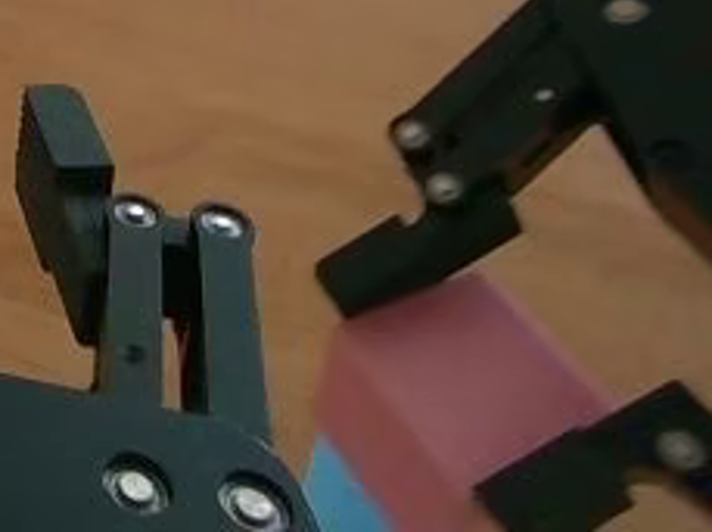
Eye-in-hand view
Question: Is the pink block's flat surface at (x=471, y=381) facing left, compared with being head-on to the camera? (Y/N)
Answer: N

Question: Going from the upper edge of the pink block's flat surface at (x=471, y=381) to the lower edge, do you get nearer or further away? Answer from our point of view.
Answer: Nearer

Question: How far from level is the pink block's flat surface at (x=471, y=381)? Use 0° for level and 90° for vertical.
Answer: 2°

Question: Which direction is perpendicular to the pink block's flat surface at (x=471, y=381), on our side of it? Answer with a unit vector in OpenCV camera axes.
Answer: x=0.12, y=-0.54, z=-0.83

